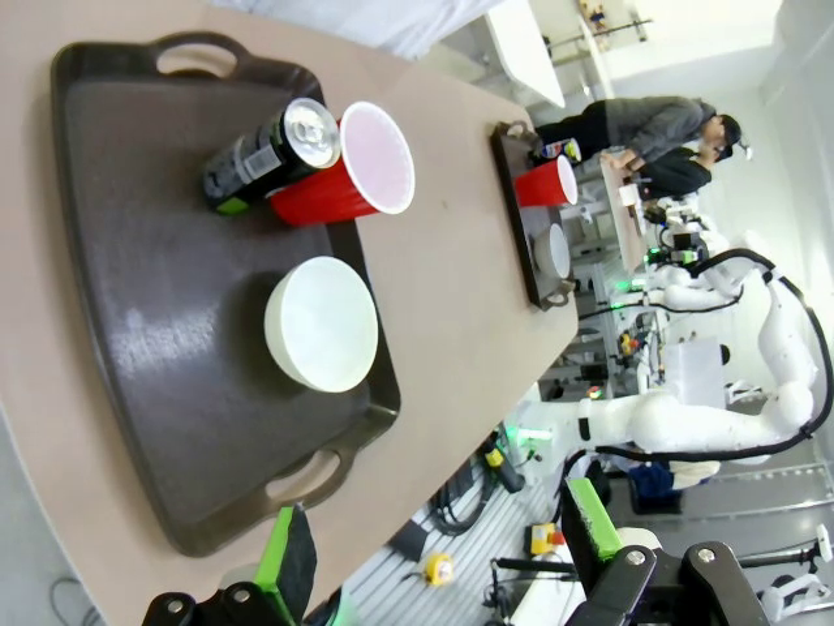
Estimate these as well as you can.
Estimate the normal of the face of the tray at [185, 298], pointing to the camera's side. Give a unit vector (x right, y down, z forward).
x=0.82, y=-0.13, z=-0.56
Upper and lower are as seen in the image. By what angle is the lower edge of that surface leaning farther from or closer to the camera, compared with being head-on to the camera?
closer to the camera by 10 degrees
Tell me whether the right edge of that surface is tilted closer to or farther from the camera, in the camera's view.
farther from the camera
